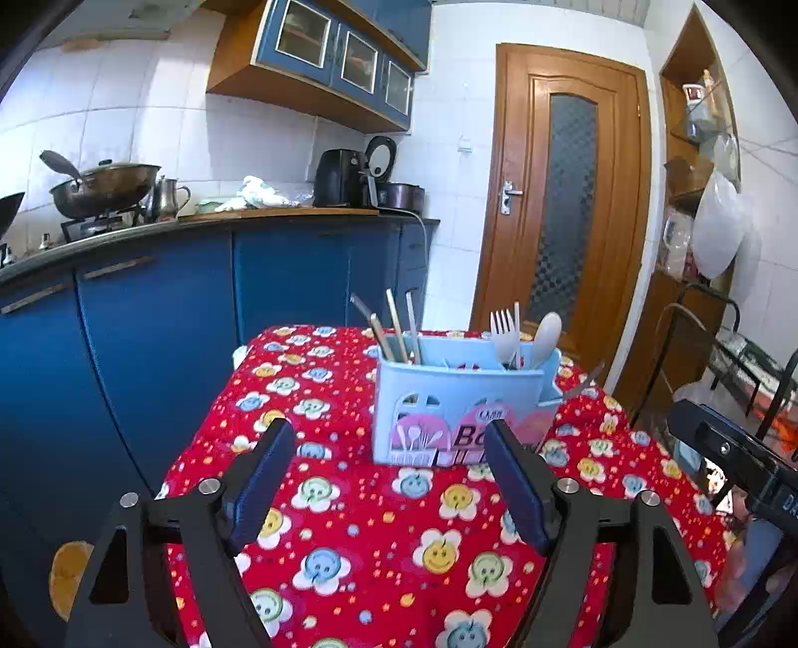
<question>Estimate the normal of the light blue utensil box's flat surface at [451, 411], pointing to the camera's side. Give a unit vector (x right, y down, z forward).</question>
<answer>x=0.08, y=0.34, z=-0.94</answer>
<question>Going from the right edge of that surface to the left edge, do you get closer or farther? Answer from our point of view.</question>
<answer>closer</answer>
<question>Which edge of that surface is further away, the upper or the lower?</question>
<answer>lower</answer>
